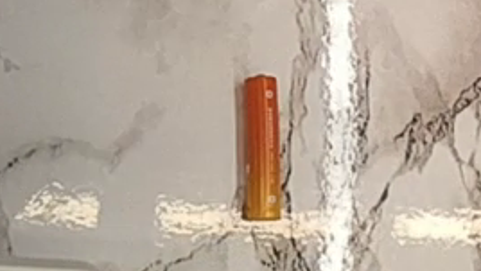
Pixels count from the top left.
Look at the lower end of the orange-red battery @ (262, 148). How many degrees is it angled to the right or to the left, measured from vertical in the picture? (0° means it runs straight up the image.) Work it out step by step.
Ends: lower (264, 220); upper (258, 76)
Result: 2 degrees to the right
